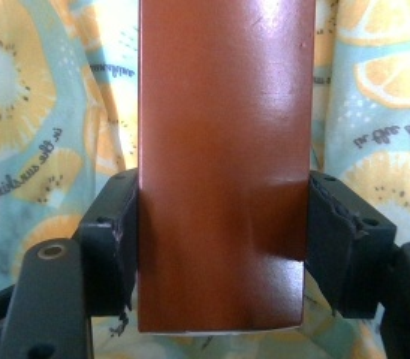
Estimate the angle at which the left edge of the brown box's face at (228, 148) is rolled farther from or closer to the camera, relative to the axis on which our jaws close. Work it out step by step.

Normal (right, down, forward): [0.08, -0.02, -1.00]
Line between the fingertips: [1.00, 0.01, 0.06]
Result: 1° closer

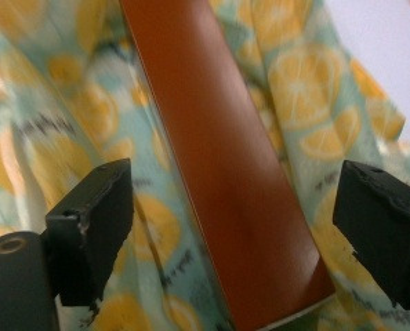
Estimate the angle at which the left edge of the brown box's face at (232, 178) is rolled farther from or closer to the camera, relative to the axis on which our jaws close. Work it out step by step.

Normal (right, down, forward): [0.12, -0.29, -0.95]
Line between the fingertips: [1.00, 0.01, 0.01]
Result: 6° closer

